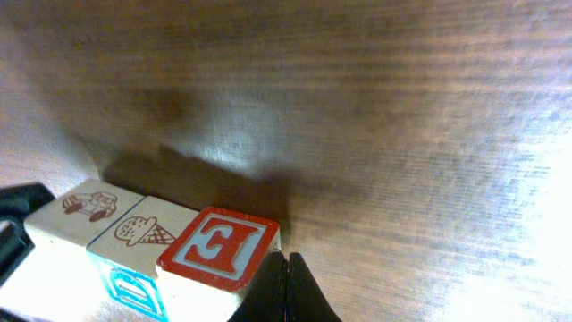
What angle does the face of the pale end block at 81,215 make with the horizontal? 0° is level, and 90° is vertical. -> 89 degrees
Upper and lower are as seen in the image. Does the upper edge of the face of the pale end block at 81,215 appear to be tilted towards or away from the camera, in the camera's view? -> away
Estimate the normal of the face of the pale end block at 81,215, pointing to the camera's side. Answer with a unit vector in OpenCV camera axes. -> [0.07, -0.82, -0.56]
